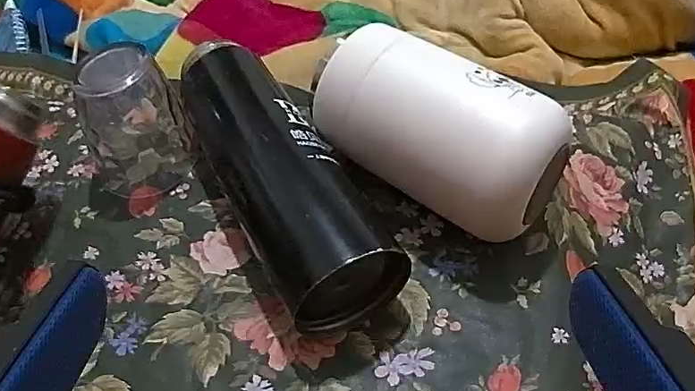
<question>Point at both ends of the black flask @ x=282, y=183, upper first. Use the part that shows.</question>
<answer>x=205, y=43 and x=362, y=321</answer>
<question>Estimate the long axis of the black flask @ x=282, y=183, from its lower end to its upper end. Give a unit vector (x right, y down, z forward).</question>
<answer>(-0.46, -0.68, 0.57)</answer>
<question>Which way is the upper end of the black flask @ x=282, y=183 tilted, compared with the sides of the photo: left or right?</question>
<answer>left</answer>
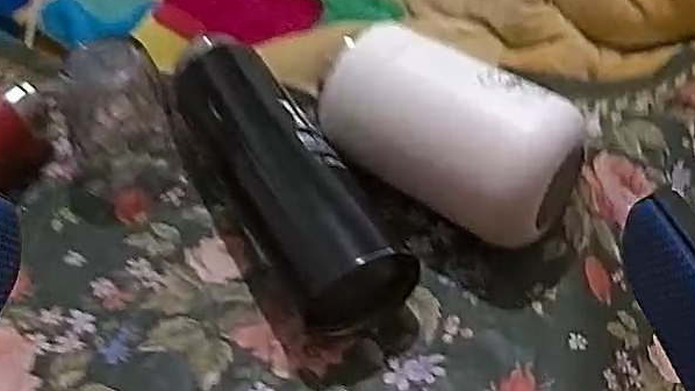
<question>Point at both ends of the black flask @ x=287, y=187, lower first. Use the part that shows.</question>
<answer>x=383, y=319 and x=193, y=53</answer>
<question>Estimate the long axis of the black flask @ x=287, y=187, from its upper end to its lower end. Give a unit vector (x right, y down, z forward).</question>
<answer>(0.50, 0.63, -0.59)</answer>
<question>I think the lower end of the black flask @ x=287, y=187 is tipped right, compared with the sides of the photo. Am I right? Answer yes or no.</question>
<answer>yes</answer>
